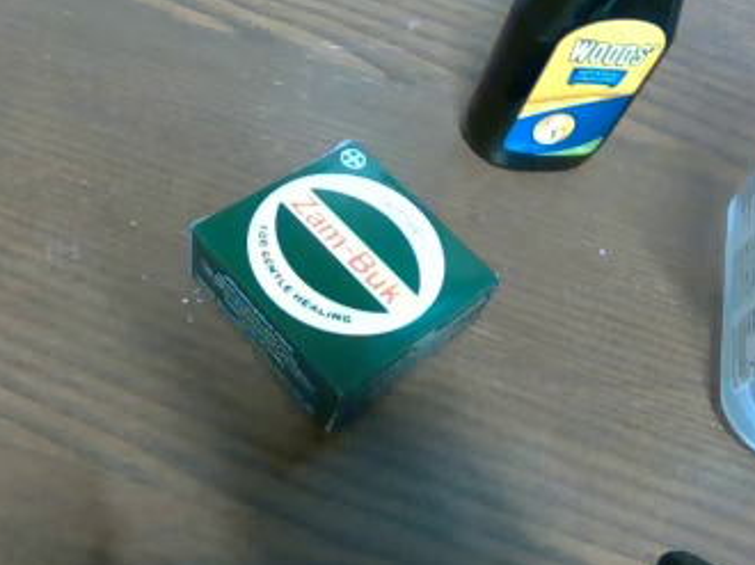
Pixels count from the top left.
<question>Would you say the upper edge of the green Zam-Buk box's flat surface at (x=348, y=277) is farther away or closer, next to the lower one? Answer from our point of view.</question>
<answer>farther away</answer>
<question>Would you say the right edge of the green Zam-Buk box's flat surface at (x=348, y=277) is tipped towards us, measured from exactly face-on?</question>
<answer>no</answer>
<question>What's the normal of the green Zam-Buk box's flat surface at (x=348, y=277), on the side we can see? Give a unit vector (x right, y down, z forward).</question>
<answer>(0.23, -0.54, -0.81)</answer>
